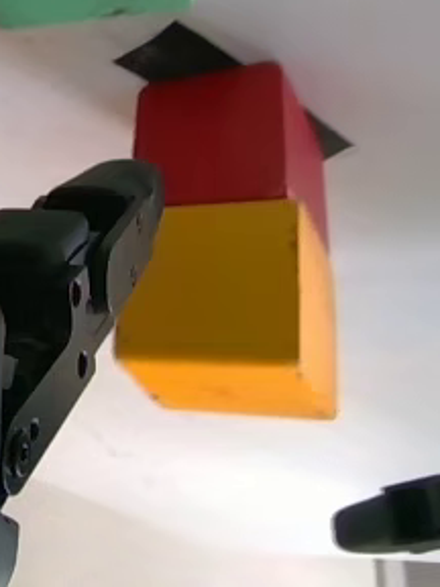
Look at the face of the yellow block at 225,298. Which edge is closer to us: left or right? The right edge
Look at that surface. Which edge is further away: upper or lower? The upper edge
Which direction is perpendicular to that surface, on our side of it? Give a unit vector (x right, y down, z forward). [-0.26, -0.40, -0.88]
